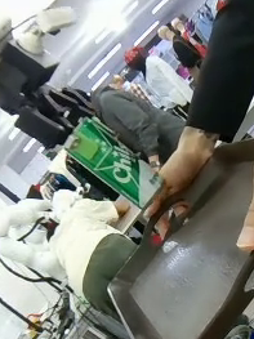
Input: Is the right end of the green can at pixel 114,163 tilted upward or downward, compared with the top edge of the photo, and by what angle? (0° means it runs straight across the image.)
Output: downward by 39 deg
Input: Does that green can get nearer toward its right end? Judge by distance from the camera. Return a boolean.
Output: false
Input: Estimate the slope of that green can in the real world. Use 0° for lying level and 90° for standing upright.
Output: 80 deg
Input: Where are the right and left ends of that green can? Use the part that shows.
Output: 155,196 and 73,130
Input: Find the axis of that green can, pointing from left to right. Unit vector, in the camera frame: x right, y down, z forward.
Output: (0.75, 0.61, 0.25)
